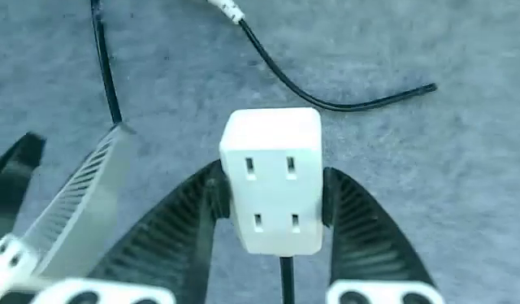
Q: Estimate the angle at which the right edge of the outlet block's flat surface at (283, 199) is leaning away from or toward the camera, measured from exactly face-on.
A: 5 degrees toward
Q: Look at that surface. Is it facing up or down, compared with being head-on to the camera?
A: down
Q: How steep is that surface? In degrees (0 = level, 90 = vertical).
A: 21 degrees
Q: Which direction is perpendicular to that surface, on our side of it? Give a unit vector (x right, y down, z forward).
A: [-0.12, 0.59, -0.80]
